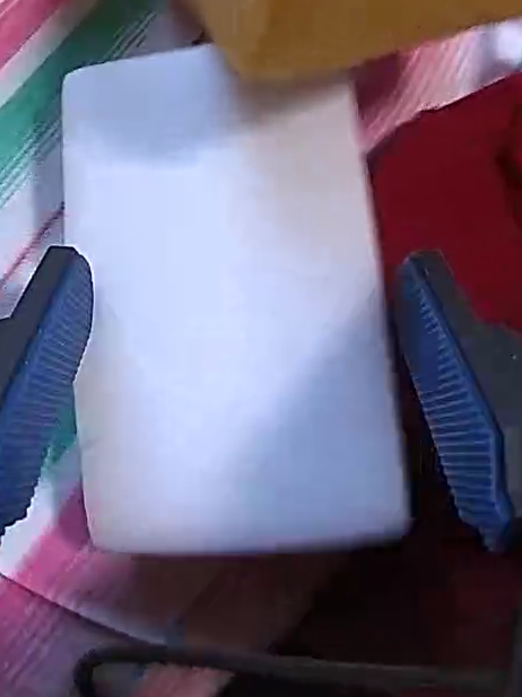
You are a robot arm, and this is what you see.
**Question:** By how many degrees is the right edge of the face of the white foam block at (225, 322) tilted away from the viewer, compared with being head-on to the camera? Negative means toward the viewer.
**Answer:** -5

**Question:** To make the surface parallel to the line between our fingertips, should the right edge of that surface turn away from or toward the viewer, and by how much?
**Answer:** Turn it 4 deg away from the viewer.

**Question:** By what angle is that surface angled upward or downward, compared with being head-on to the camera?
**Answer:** 5 deg upward.

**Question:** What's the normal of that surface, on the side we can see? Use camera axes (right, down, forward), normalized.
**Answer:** [-0.04, -0.04, -1.00]

